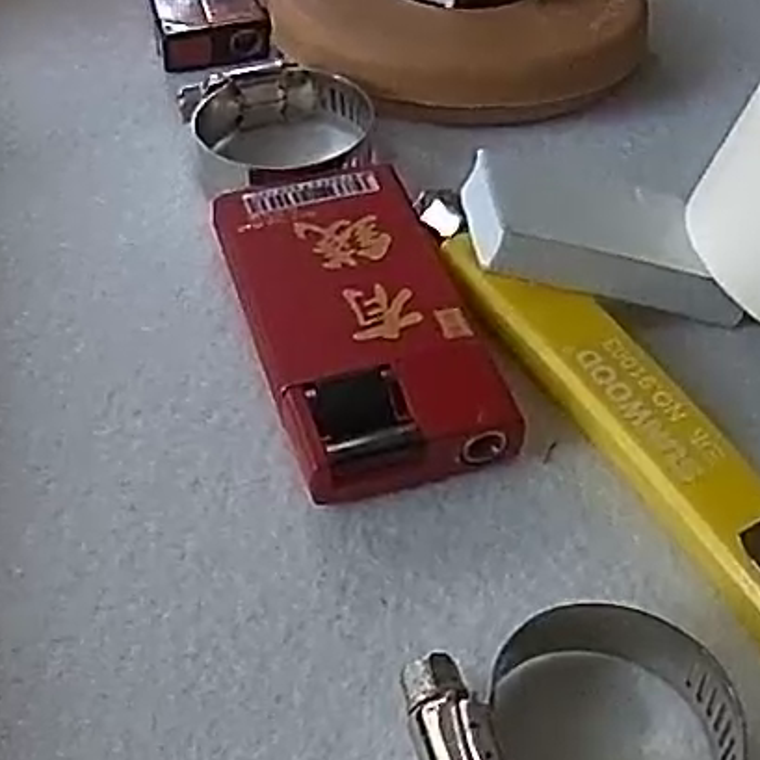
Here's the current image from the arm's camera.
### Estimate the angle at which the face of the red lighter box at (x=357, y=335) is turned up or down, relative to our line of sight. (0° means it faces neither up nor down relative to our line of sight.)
up by 44°

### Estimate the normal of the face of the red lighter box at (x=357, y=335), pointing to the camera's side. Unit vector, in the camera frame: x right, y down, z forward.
[0.00, -0.67, -0.74]

